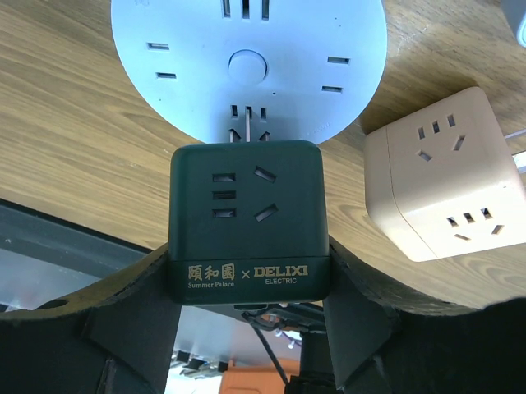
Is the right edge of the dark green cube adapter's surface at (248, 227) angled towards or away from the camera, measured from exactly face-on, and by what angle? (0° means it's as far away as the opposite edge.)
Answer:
4° towards
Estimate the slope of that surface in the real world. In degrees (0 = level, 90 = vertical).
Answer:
66°
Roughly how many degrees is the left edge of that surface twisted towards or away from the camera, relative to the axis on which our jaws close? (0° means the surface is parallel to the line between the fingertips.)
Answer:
0°
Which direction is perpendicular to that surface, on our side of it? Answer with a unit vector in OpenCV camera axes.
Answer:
x=-0.02, y=-0.23, z=-0.97
